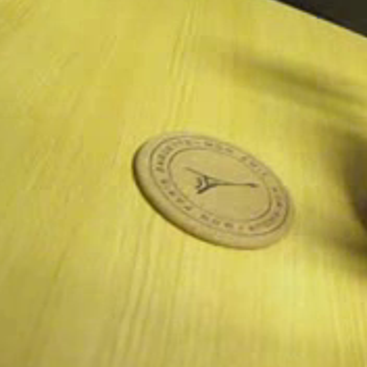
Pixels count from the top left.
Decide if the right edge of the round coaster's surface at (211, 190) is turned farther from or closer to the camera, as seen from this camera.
Farther.
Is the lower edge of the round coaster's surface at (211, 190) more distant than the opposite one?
No.
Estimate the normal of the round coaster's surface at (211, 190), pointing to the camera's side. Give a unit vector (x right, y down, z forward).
[0.38, -0.72, -0.58]
